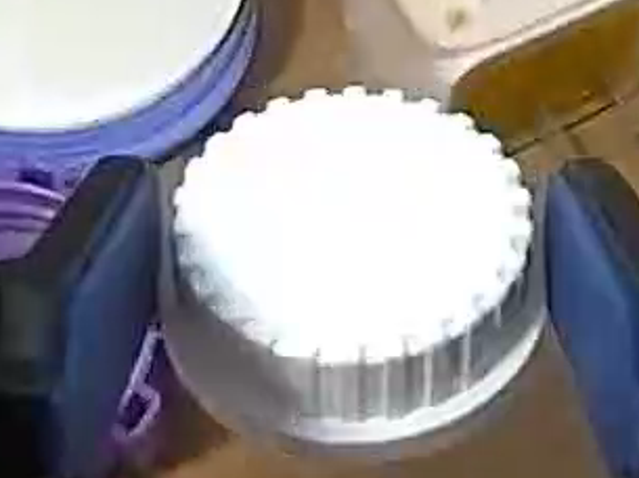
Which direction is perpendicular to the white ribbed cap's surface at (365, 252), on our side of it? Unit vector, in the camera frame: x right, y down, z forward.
(-0.08, -0.66, -0.75)
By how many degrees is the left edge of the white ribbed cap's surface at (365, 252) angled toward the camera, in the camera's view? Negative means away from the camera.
-5
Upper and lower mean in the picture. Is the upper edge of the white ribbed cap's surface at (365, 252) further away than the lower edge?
yes
